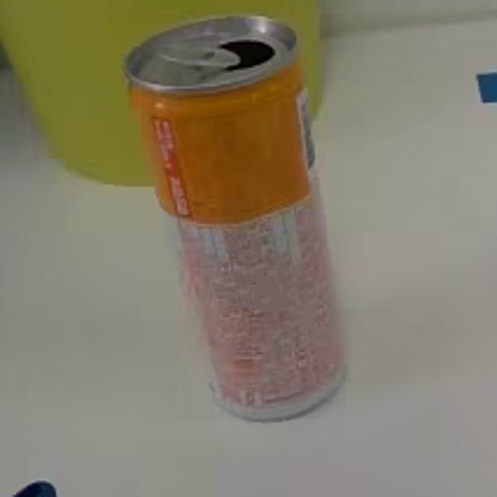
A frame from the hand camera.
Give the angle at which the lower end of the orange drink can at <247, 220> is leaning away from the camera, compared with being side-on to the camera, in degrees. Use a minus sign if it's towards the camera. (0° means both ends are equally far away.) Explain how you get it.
Ends: lower <290, 416>; upper <203, 21>
Axis, upper to lower (right, down, forward): x=0.18, y=0.81, z=0.55
Result: 33
